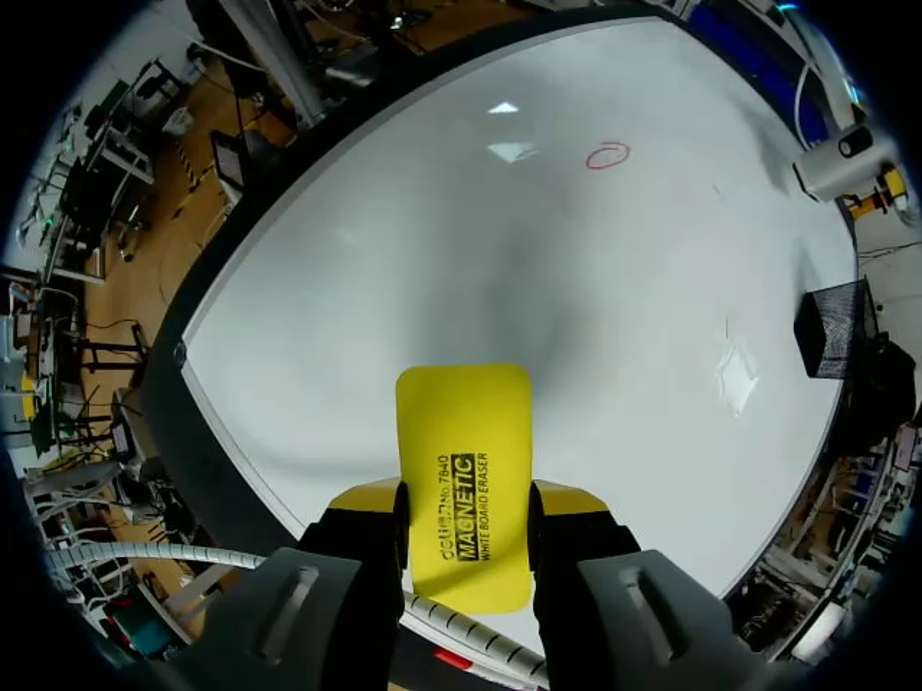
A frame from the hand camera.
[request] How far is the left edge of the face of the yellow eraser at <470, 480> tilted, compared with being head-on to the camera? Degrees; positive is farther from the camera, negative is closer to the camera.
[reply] 1
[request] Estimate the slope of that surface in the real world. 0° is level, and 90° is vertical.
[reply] 8°.
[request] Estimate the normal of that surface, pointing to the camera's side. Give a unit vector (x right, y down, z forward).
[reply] (-0.04, -0.19, -0.98)
